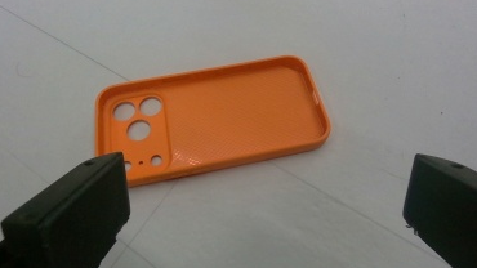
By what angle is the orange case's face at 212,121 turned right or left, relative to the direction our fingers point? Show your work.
Normal (right, down, forward): x=-0.03, y=-0.44, z=-0.90
Fingers: x=0.00, y=-0.26, z=0.97
Result: 3° left.
